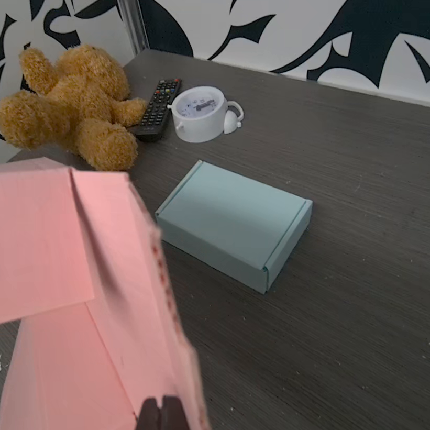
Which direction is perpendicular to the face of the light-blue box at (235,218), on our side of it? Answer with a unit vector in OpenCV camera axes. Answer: [-0.12, -0.64, -0.76]
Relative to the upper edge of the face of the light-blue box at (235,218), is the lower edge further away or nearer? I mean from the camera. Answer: nearer
